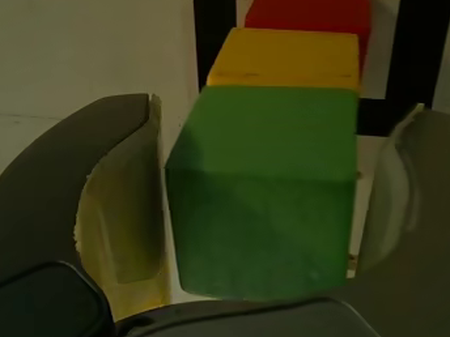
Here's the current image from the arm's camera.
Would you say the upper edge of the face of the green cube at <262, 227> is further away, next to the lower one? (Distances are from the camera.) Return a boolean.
false

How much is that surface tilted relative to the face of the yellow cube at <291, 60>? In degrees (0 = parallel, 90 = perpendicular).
81°

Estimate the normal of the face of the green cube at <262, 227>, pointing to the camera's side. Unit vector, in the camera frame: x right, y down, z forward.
[-0.14, 0.46, -0.87]

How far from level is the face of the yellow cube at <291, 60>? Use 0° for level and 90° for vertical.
89°

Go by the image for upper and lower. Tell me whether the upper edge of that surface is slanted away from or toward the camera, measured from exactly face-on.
away

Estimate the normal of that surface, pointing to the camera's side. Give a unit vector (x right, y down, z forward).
[0.01, -0.80, -0.61]

